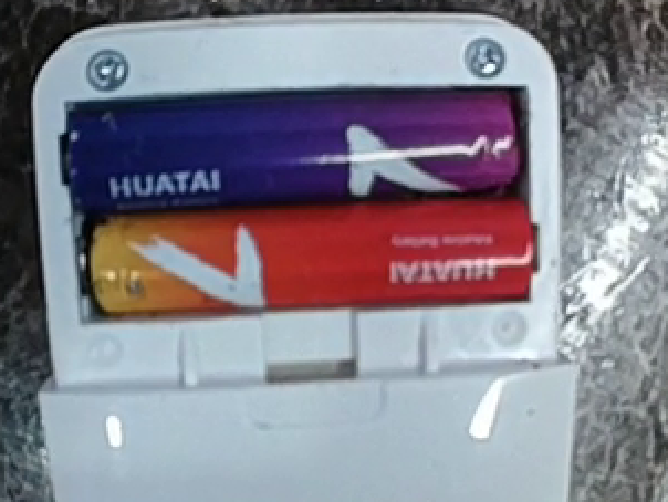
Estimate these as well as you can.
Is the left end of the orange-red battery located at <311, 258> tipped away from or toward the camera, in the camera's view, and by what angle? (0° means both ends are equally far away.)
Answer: 3 degrees toward the camera.
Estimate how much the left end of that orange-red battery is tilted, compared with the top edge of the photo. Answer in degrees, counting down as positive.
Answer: 3
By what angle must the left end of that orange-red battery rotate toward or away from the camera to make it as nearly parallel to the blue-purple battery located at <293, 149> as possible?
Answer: Turn it 2 degrees toward the camera.
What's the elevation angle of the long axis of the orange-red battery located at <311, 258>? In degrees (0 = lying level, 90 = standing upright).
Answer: 1 degree.
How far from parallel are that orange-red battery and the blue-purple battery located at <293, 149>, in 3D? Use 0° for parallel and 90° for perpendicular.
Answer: 2 degrees.
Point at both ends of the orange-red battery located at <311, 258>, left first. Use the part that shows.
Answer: <89, 269> and <534, 248>
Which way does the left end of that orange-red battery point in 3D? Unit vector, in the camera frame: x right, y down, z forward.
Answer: [-1.00, 0.05, -0.07]
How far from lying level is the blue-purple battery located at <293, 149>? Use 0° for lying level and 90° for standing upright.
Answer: 3 degrees.
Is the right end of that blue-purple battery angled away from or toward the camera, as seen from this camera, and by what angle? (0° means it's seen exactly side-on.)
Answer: 4 degrees away from the camera.
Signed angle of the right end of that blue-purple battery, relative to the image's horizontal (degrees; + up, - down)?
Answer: 3
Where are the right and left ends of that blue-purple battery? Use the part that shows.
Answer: <520, 140> and <66, 166>
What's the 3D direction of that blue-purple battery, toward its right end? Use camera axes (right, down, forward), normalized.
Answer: [0.99, -0.07, 0.10]
